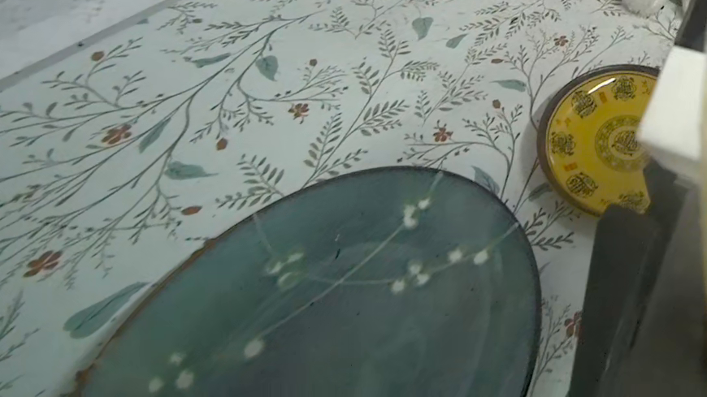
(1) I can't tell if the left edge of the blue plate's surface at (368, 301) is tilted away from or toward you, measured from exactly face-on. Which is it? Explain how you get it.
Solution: Normal (right, down, forward): x=-0.14, y=-0.58, z=-0.80
Result: Away.
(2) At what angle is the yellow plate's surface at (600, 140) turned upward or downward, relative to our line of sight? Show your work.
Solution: Normal (right, down, forward): x=-0.13, y=-0.57, z=-0.81
Result: 37° up.
